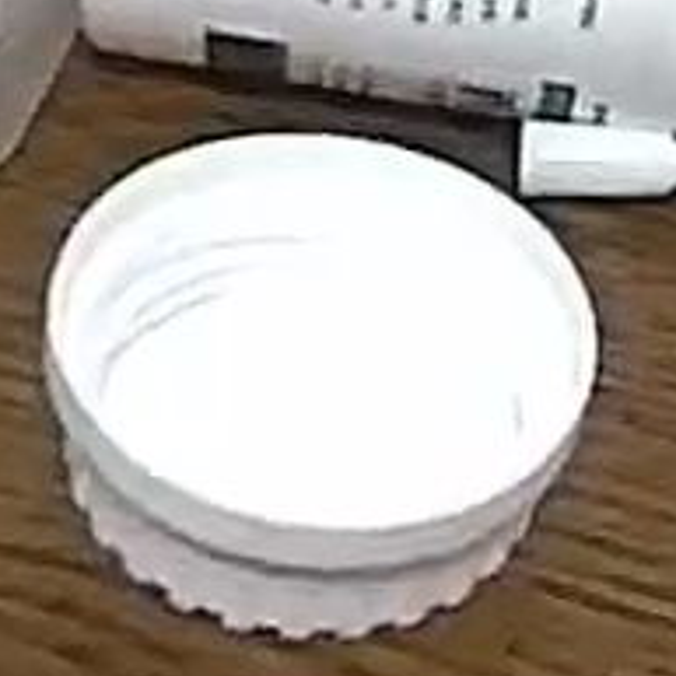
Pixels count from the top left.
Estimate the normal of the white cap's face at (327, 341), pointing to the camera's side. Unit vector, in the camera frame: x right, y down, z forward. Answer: (0.09, -0.69, -0.72)
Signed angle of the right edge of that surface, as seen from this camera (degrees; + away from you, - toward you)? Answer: 7
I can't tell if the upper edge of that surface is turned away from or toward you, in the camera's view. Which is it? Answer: away
